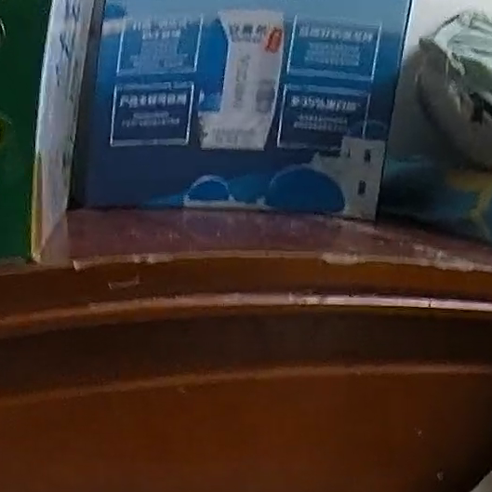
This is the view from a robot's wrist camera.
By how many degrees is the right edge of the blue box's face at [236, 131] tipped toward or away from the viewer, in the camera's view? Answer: 10 degrees toward the viewer
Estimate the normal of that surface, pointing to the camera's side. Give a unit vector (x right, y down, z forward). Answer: [-0.16, 0.12, -0.98]
